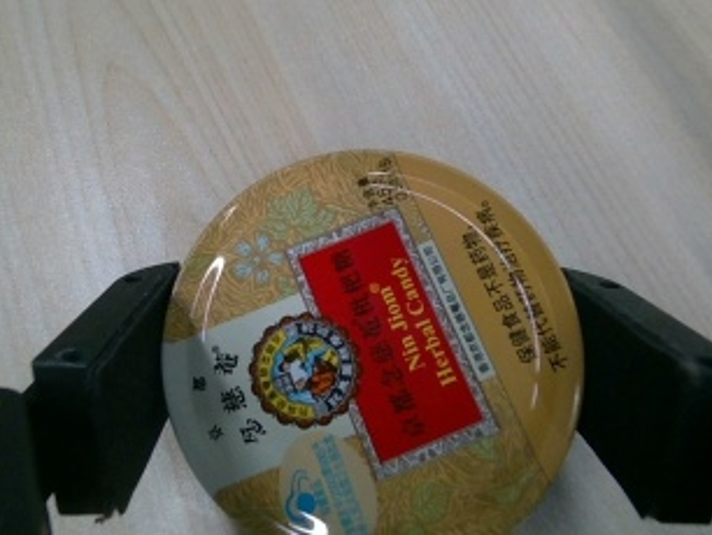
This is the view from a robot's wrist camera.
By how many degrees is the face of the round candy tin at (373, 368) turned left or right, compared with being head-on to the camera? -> 5 degrees right
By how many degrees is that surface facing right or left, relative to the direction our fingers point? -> 3 degrees left
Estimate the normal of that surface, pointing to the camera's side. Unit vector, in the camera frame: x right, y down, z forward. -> x=0.05, y=-0.21, z=-0.98
